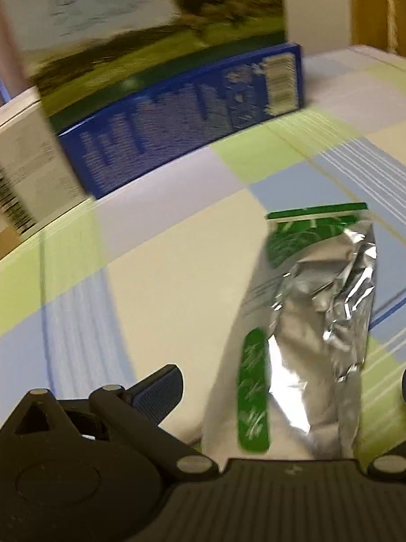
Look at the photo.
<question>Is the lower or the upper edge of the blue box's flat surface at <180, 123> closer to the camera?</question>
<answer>the upper edge</answer>
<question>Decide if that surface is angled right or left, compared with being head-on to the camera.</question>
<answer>right</answer>
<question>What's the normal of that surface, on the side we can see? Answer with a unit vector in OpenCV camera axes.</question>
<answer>x=0.37, y=0.62, z=-0.70</answer>
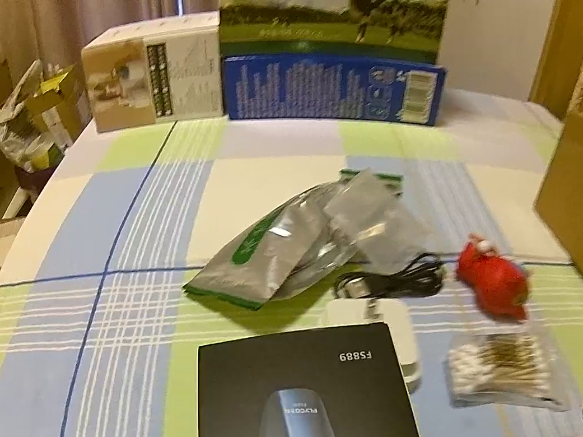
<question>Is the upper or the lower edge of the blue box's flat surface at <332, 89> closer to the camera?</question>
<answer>the upper edge</answer>
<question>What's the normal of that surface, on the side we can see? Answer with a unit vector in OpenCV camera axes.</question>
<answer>x=0.02, y=0.59, z=-0.80</answer>
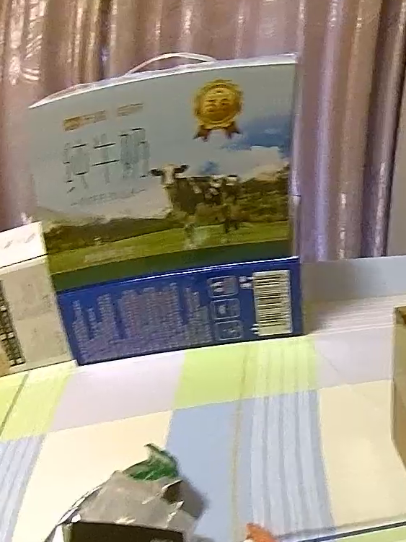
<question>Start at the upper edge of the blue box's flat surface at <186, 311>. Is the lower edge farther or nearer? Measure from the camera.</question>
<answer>farther</answer>
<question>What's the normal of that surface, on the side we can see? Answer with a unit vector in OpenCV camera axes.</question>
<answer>x=-0.13, y=0.40, z=-0.91</answer>
